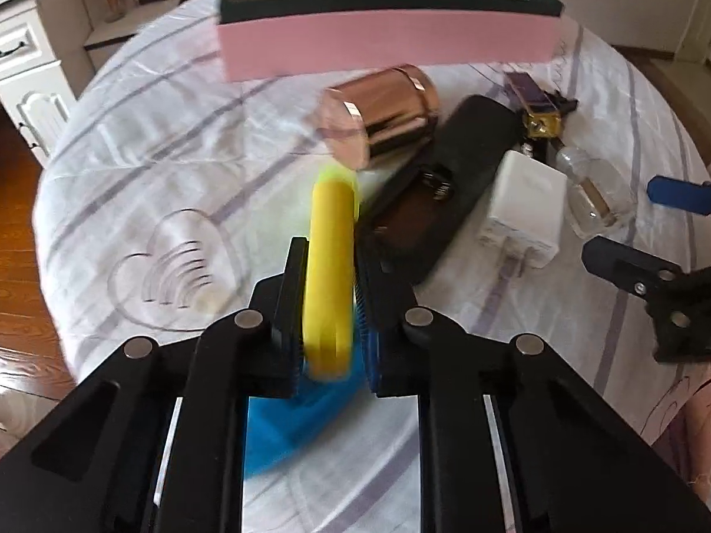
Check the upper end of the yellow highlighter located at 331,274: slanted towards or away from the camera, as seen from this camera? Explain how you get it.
Ends: upper 334,166; lower 328,381
Axis, lower to upper (right, down, forward): x=0.00, y=-0.96, z=0.28
Result: away

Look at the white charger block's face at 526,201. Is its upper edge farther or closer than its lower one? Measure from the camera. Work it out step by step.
Normal (right, down, forward): x=0.07, y=-0.42, z=-0.90
Result: farther

